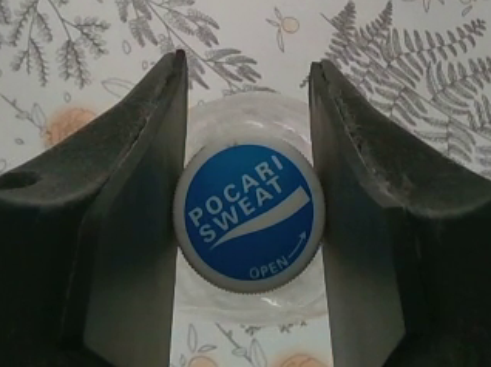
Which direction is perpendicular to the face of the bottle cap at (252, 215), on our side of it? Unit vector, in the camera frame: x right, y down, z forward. (-0.05, 0.06, -1.00)
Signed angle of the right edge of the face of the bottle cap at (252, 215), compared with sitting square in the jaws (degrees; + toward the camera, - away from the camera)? 2
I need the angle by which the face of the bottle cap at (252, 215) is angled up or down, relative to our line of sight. 6 degrees down
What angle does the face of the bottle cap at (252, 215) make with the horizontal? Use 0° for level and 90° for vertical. 4 degrees
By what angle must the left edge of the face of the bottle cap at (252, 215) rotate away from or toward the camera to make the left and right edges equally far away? Turn it 2 degrees toward the camera
